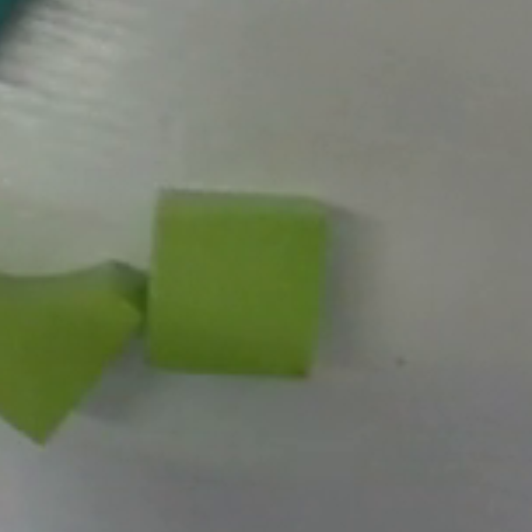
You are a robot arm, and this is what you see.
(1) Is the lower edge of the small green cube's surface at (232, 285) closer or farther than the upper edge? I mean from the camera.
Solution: Farther
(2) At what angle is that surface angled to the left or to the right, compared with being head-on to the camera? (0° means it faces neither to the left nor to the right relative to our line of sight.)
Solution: 2 degrees right
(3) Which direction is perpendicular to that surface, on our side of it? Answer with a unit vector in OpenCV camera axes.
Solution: (0.05, 0.14, -0.99)
